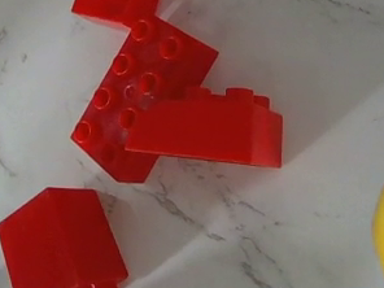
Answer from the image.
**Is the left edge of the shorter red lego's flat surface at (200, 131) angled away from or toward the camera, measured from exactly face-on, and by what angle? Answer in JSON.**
{"direction": "away", "degrees": 24}

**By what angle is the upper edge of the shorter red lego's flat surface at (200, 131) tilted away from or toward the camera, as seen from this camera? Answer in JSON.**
{"direction": "away", "degrees": 7}

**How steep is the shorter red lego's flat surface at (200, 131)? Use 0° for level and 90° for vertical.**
2°

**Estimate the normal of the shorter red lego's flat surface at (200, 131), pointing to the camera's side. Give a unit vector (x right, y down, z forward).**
[-0.43, -0.09, -0.90]

